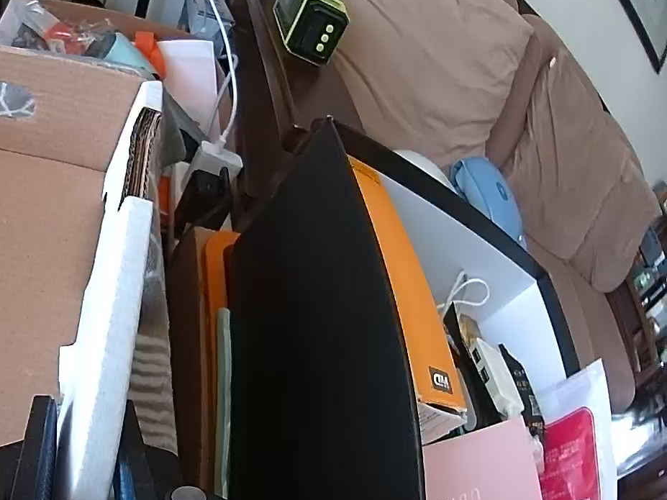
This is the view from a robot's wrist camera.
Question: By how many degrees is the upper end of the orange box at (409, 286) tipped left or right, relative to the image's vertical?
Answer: 19 degrees left

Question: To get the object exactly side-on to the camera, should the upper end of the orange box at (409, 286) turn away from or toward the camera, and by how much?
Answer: turn it 40 degrees toward the camera

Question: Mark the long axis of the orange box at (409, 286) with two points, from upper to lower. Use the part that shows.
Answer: (354, 155) and (445, 424)

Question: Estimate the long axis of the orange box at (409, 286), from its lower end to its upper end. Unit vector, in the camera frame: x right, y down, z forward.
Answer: x=-0.20, y=-0.70, z=0.69

